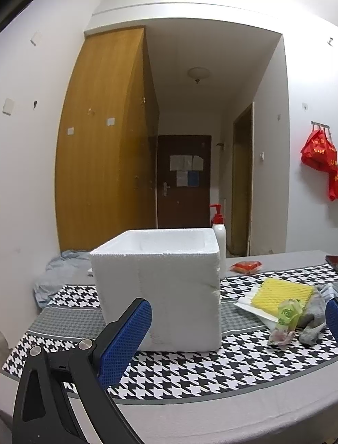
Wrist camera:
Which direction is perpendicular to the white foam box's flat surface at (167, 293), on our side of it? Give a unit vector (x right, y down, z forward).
[-0.14, 0.14, -0.98]
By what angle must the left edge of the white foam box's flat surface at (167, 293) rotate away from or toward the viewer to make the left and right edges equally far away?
Turn it 9° toward the viewer.
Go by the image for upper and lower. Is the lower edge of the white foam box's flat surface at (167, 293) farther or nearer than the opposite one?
Farther.
